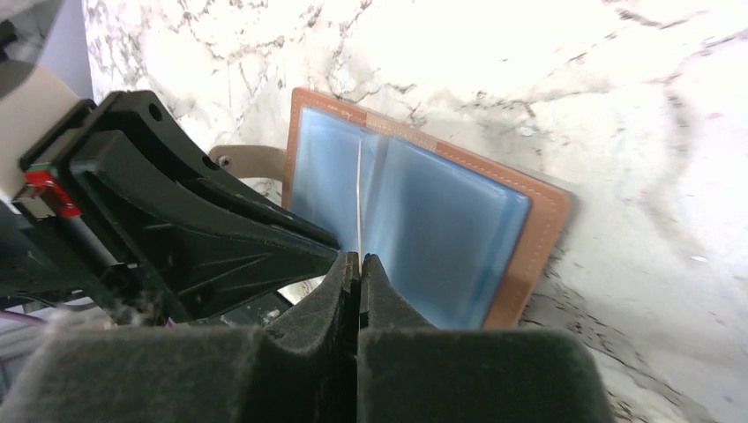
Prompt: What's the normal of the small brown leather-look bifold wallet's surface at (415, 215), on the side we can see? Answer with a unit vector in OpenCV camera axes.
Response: x=-0.68, y=0.14, z=-0.72

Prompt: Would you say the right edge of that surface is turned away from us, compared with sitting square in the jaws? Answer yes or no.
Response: No

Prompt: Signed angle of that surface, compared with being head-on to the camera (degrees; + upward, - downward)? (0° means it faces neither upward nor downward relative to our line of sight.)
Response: -10

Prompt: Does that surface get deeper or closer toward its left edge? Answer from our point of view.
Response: Deeper

